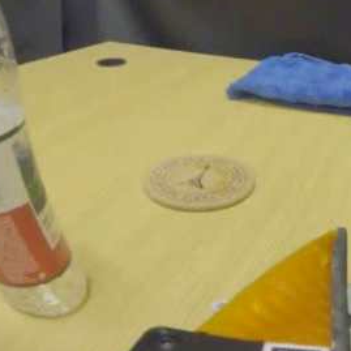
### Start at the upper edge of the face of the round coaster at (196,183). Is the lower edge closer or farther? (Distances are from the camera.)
Closer.

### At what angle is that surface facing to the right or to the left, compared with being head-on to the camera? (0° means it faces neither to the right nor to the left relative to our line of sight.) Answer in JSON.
{"direction": "left", "degrees": 8}

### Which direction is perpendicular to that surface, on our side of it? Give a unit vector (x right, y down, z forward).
x=-0.09, y=-0.85, z=-0.51

